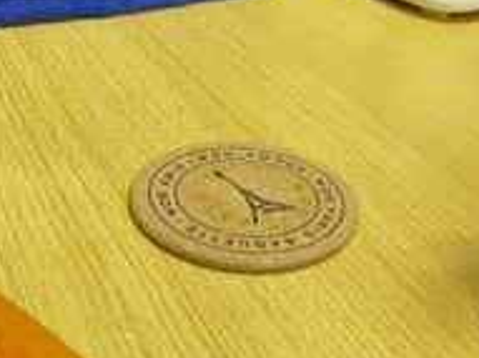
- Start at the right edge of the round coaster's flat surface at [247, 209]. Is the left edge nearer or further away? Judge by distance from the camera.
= Nearer.
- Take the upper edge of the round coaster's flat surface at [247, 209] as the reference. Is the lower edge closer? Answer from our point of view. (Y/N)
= Y
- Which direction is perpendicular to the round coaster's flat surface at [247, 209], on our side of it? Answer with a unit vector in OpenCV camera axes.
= (0.11, -0.84, -0.53)
